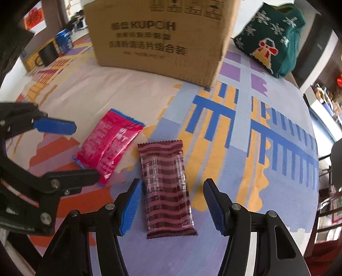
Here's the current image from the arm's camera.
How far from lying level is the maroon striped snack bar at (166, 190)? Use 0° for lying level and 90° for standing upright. 2°
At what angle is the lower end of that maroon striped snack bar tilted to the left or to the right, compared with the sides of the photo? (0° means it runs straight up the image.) to the right by 7°
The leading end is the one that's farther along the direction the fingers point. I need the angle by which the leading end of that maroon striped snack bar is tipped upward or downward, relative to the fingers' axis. upward by 54°
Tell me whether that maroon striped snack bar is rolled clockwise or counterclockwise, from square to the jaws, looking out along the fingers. counterclockwise
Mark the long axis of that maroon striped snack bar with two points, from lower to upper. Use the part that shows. (172, 239) and (160, 141)
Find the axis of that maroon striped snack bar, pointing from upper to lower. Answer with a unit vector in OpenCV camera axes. [0.12, 0.90, -0.42]
